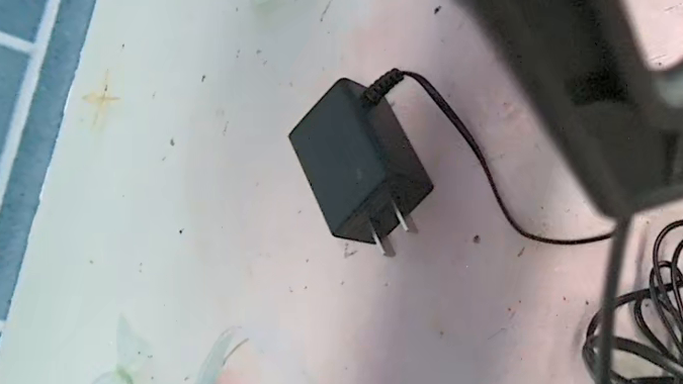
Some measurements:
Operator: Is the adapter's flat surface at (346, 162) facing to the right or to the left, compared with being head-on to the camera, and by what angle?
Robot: Left by 46°
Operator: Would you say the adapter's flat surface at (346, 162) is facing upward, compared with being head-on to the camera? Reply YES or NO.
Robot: YES
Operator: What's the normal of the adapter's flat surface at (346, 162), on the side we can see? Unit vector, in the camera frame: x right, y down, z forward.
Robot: x=-0.71, y=-0.17, z=-0.68
